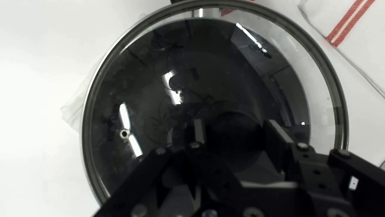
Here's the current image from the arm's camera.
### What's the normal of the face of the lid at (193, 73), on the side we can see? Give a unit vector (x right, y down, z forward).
(0.08, -0.02, -1.00)

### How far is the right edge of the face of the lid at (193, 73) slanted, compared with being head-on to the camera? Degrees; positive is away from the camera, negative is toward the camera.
5

